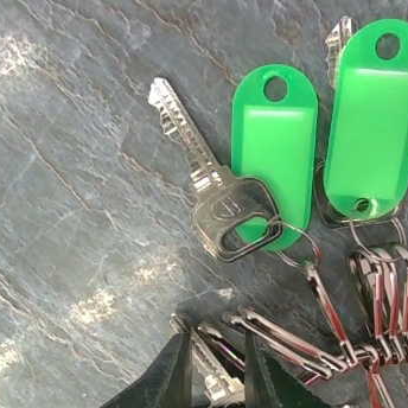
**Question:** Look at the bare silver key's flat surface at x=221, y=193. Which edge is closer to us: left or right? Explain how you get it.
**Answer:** Normal (right, down, forward): [-0.20, 0.24, -0.95]
Result: The right edge

